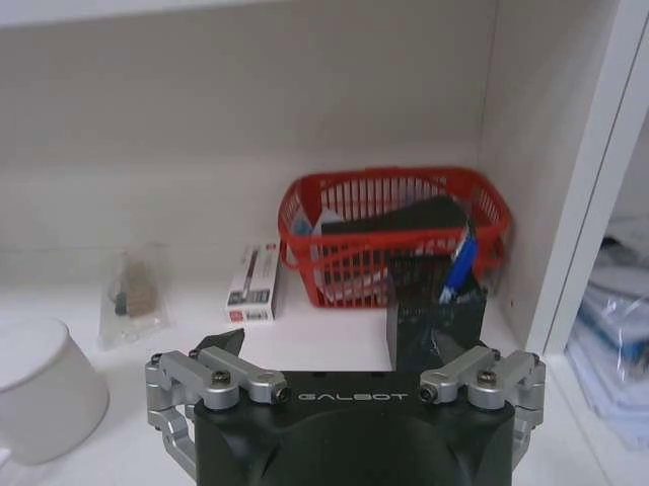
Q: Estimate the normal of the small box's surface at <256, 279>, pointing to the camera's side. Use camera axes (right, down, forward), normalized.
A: [-0.10, -0.84, -0.53]
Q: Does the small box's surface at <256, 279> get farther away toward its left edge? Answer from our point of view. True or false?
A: true
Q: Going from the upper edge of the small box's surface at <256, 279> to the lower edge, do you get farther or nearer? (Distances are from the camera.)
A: nearer
